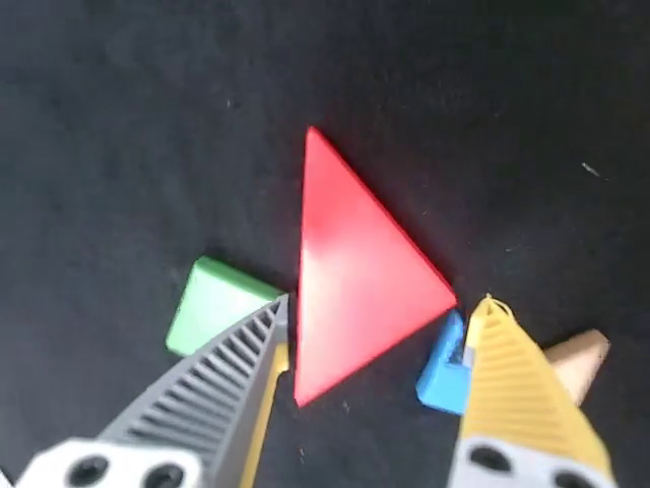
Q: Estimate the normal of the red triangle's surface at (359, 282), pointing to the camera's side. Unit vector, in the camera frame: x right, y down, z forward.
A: (-0.09, 0.34, -0.93)
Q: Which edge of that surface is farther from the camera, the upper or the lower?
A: Lower.
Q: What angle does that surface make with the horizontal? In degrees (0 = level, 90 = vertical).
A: 3°.
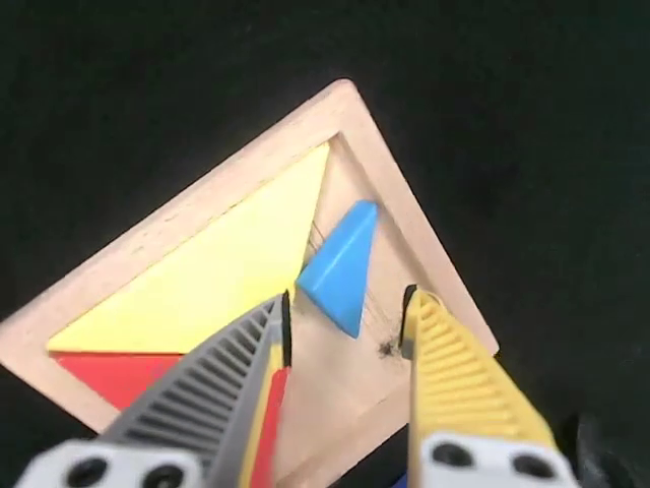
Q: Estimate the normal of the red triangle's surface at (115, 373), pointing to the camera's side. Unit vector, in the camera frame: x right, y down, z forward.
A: (0.30, 0.31, -0.90)
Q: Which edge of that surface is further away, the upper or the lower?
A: Lower.
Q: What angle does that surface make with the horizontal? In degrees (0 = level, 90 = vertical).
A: 2°.
